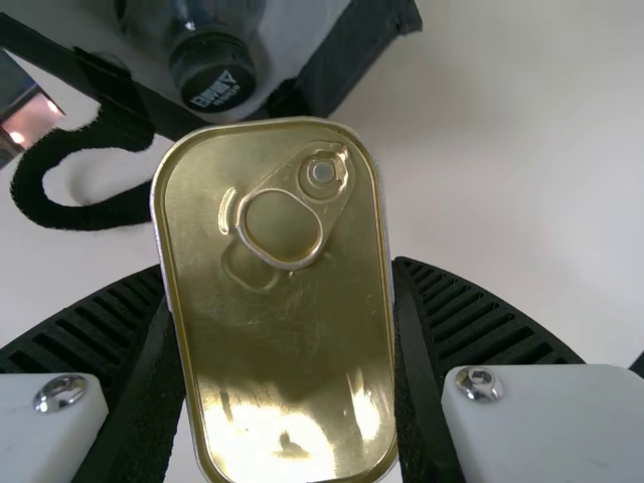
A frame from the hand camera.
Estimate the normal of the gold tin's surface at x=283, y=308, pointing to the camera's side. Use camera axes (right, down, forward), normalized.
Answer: x=0.07, y=0.04, z=-1.00
